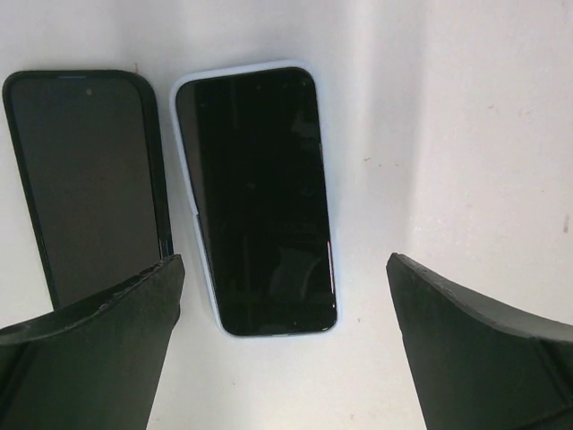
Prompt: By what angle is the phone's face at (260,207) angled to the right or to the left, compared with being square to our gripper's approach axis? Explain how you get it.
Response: Normal (right, down, forward): x=-0.04, y=0.30, z=-0.95
Fingers: x=0.00, y=-0.77, z=0.64
Result: to the left by 2°

